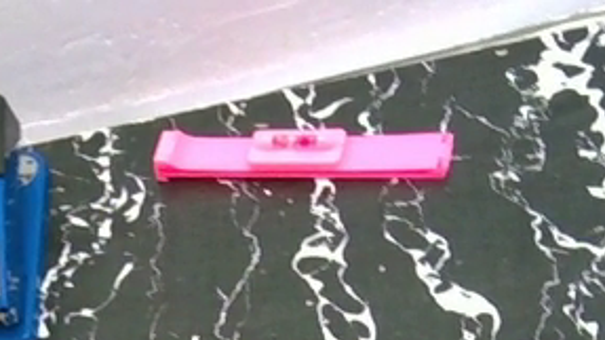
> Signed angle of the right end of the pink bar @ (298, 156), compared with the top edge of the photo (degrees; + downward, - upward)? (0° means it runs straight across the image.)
-1
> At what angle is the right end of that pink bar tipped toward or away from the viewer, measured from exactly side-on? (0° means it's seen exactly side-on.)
10 degrees toward the viewer
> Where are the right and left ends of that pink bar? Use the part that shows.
(452, 154) and (154, 159)
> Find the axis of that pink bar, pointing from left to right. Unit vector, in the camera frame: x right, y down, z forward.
x=0.99, y=0.03, z=-0.16
